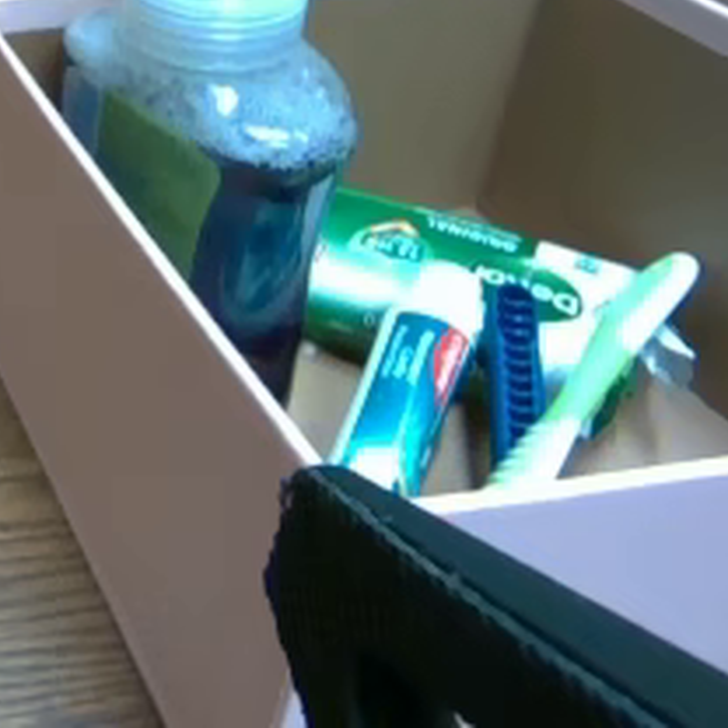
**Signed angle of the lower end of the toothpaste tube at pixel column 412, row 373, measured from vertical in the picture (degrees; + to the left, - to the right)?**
20

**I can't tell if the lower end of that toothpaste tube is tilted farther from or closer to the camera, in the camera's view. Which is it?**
Closer to the camera.

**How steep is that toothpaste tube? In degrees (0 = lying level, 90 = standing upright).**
9 degrees.

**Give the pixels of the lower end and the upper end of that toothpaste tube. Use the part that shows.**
column 372, row 481 and column 451, row 266

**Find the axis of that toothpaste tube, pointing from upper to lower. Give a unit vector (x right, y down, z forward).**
[-0.28, 0.69, -0.67]

